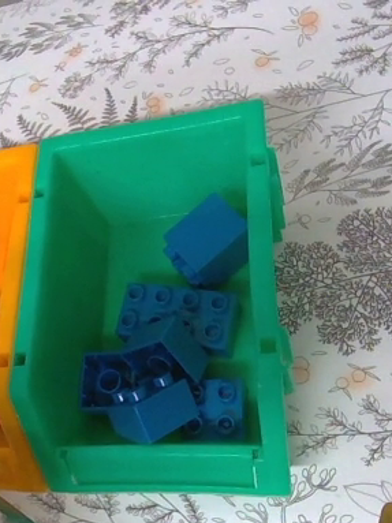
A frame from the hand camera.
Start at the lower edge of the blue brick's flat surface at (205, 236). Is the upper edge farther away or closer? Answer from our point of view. farther away
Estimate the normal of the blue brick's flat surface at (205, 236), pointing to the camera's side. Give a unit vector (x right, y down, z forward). x=-0.22, y=-0.40, z=-0.89
